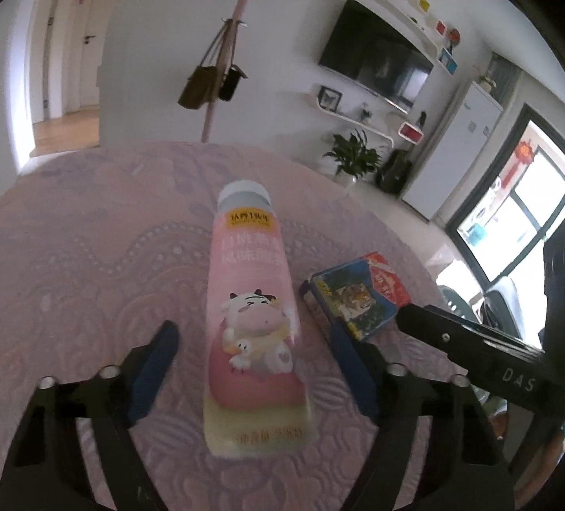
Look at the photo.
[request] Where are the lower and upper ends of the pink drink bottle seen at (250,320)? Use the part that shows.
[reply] (257,457) and (244,180)
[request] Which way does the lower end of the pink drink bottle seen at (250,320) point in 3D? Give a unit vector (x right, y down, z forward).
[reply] x=0.12, y=0.77, z=-0.63
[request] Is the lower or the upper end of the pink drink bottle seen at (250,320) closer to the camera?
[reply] lower
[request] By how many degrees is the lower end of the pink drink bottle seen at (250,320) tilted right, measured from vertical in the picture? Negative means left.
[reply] 3
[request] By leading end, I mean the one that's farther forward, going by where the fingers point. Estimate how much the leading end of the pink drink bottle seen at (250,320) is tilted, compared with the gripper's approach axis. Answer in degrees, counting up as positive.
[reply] 36
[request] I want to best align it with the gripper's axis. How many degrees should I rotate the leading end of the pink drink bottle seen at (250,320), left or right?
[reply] turn it right by 4°
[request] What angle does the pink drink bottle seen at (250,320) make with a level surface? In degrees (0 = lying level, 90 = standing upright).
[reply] 2°
